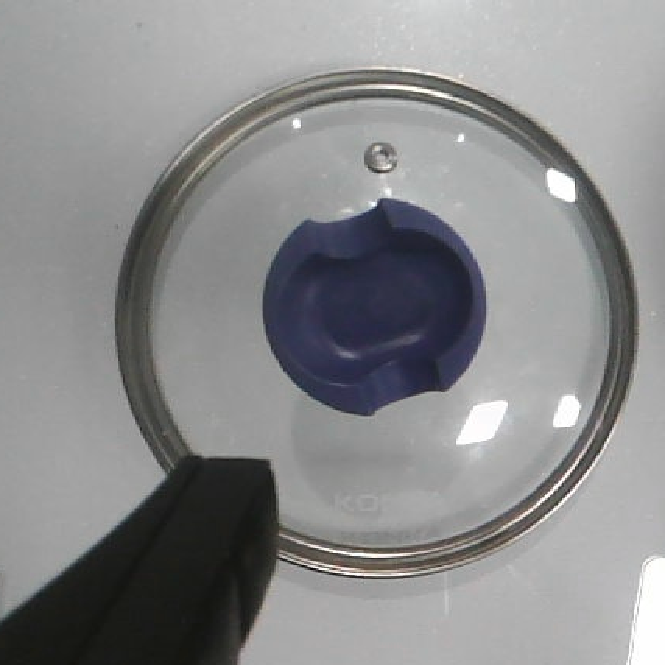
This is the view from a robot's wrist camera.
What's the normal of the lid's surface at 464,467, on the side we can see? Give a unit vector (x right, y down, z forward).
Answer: [-0.11, -0.06, -0.99]
